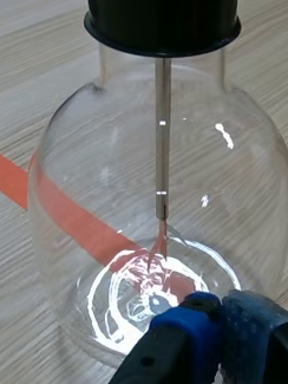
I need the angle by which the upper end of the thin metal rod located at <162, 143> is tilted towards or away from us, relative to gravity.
Away by 17 degrees.
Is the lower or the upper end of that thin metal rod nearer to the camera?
Upper.
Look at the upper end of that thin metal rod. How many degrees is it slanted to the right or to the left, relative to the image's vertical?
Right by 1 degree.
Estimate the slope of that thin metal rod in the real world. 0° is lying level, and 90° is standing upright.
73 degrees.
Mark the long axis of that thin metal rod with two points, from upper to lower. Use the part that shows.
<163, 58> and <162, 220>
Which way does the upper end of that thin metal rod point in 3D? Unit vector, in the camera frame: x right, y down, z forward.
x=-0.01, y=-0.93, z=-0.38
